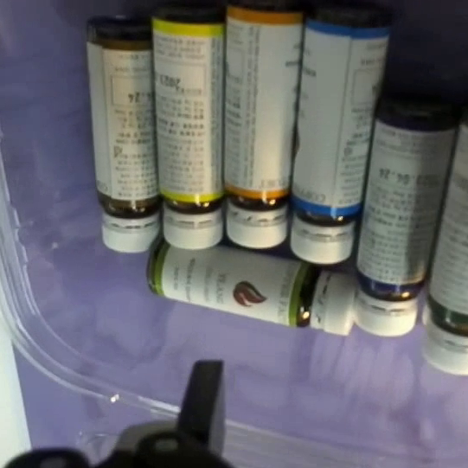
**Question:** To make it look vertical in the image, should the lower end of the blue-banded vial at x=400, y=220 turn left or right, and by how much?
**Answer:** Turn it 8 degrees right

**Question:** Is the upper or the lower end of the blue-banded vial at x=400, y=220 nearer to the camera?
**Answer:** The upper end

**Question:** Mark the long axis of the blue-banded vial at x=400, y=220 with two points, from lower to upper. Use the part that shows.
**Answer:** x=384, y=336 and x=417, y=98

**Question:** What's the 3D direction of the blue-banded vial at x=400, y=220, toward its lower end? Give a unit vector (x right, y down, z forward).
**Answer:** (0.01, 0.90, 0.43)

